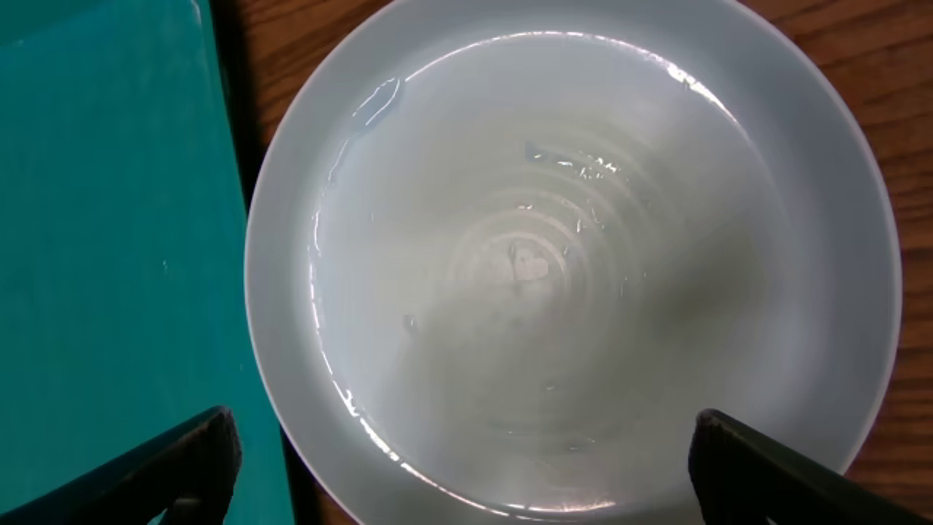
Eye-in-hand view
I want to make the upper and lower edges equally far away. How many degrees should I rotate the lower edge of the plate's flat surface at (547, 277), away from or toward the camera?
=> turn it toward the camera by 5 deg
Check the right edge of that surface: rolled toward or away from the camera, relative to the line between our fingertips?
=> toward the camera
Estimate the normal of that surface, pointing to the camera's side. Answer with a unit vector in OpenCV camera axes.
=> (-0.28, 0.06, -0.96)
